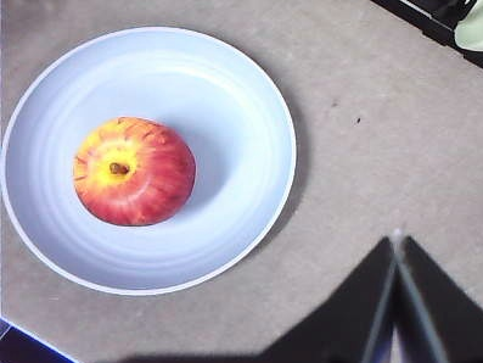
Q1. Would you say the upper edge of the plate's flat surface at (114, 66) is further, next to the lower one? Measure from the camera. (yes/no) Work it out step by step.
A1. Normal (right, down, forward): x=-0.07, y=-0.22, z=-0.97
Result: Yes.

